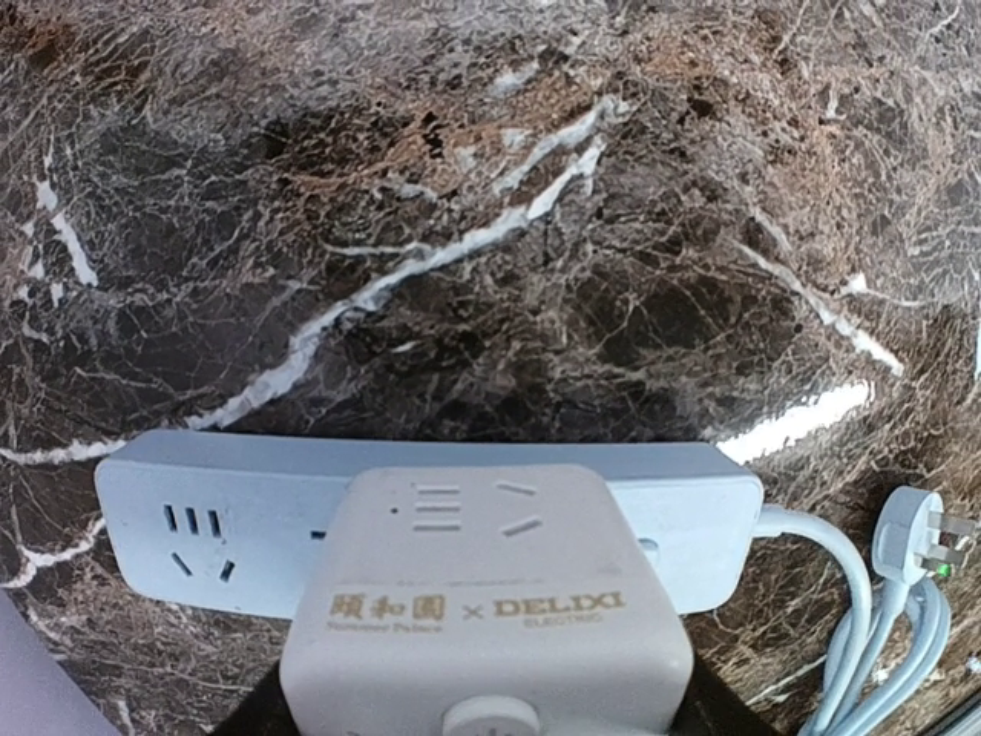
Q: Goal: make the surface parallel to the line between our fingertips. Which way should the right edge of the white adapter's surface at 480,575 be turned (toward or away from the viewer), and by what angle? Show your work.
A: Normal (right, down, forward): (0.01, -0.96, -0.28)
Line between the fingertips: (1.00, -0.02, 0.01)
Result: turn it toward the viewer by 2 degrees
